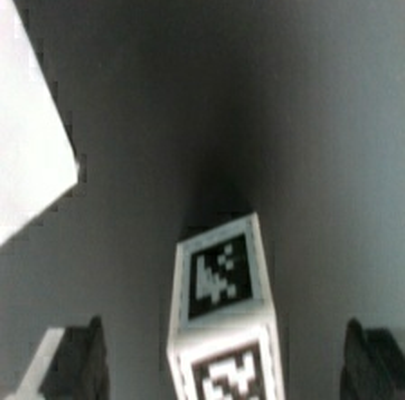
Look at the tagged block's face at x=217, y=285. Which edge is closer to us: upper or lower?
lower

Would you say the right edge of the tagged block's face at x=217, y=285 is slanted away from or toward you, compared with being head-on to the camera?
toward

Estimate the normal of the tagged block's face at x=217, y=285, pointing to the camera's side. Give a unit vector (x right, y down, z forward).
[-0.25, -0.86, -0.45]

